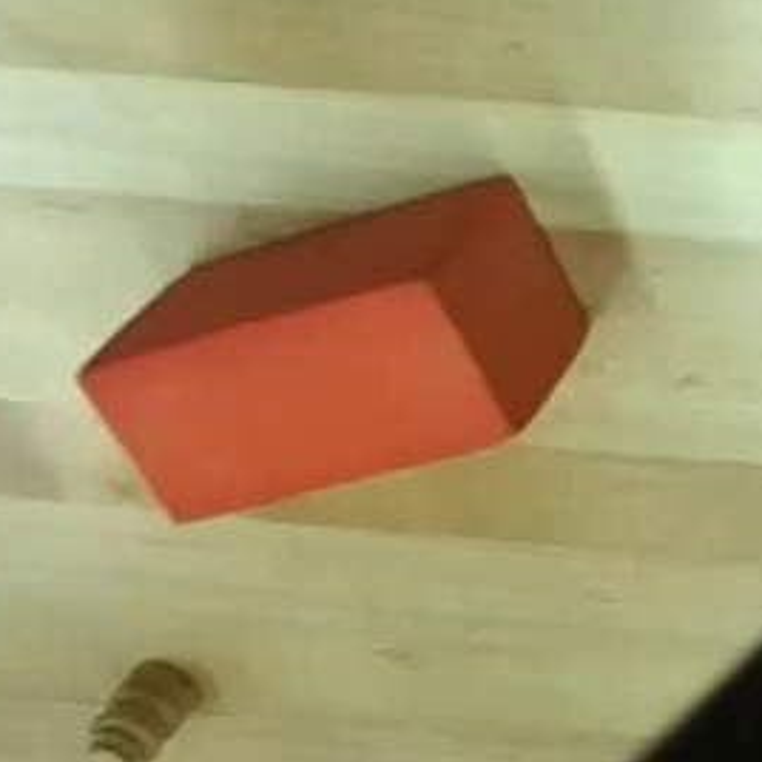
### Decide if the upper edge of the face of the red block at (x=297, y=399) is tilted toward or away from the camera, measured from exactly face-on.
toward

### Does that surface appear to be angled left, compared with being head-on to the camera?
yes

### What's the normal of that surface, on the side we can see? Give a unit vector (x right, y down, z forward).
x=-0.42, y=0.56, z=-0.71

